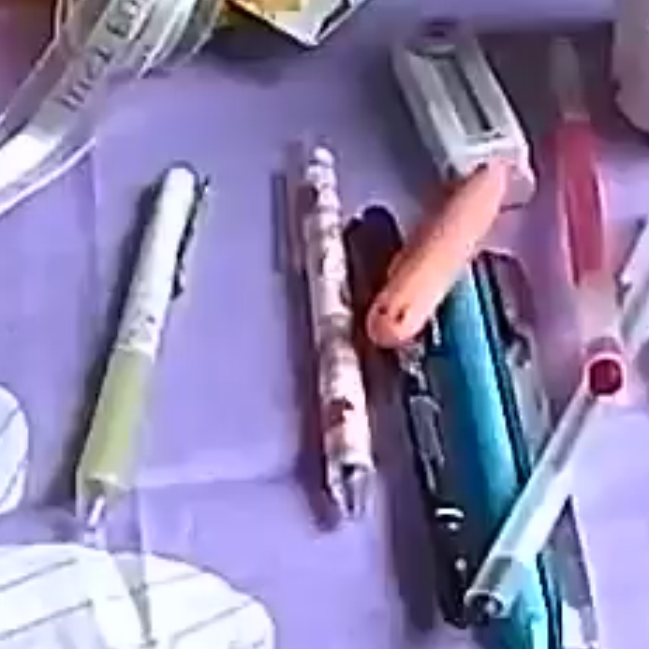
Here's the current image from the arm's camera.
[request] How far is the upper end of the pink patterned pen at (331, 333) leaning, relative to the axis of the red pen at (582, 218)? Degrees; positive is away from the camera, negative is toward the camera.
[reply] -3
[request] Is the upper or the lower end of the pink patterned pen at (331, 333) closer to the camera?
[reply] Lower
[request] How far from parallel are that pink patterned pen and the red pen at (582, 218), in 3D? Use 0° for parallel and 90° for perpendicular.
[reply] 8 degrees
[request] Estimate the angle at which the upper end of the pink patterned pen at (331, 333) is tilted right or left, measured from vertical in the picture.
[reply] Left by 7 degrees
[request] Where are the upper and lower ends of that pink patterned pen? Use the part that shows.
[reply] (308, 145) and (353, 520)
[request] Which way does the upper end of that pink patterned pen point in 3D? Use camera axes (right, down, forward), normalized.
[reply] [-0.09, -0.71, 0.69]
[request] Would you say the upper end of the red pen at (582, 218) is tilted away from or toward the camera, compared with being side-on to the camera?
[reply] Away
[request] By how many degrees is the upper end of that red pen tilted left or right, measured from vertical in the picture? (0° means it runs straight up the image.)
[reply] Left by 7 degrees
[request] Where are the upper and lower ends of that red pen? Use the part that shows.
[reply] (558, 38) and (602, 397)
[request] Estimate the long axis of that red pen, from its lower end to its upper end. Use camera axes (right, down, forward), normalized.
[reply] [0.04, -0.68, 0.73]
